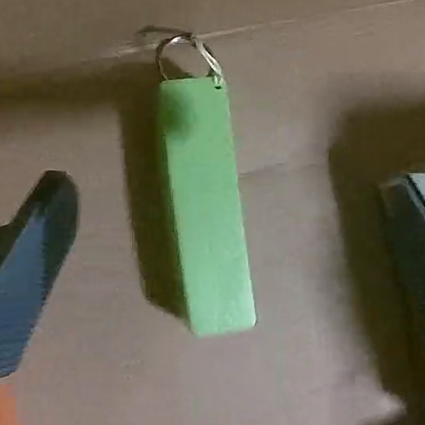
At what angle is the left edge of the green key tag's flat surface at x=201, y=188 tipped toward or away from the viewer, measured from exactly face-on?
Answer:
toward by 11 degrees
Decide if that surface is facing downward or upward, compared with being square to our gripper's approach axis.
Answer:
up
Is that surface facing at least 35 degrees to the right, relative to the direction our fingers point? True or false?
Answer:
false
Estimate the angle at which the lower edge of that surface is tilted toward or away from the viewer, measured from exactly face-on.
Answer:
away by 1 degree
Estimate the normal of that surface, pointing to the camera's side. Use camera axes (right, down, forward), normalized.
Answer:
x=0.21, y=0.07, z=-0.98
